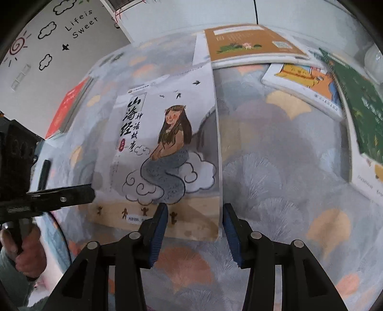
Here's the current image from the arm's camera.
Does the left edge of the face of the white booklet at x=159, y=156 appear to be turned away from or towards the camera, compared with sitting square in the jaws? away
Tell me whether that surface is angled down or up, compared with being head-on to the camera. up
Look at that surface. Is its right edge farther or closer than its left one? closer
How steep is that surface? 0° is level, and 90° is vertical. 2 deg
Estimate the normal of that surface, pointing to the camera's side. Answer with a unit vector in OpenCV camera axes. [-0.32, -0.38, -0.87]
